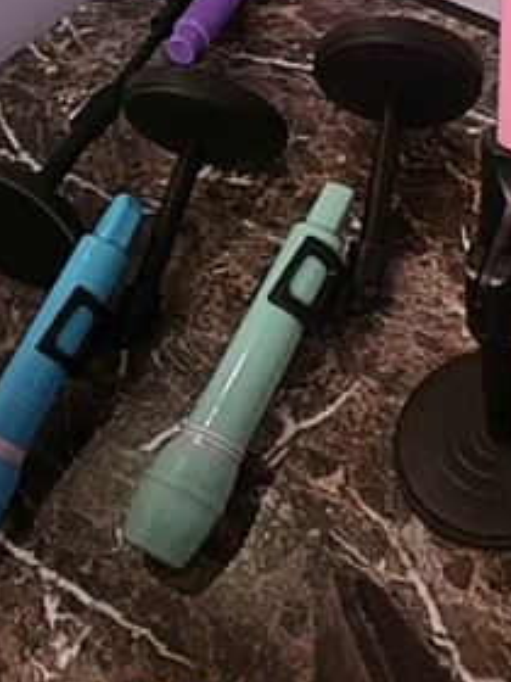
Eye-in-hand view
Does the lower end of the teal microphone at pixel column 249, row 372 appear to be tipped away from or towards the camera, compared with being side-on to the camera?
towards
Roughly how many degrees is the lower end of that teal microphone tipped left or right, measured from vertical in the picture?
left by 28 degrees
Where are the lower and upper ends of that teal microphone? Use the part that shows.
column 147, row 555 and column 346, row 185
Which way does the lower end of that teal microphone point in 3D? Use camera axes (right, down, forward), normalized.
(-0.45, 0.85, -0.29)
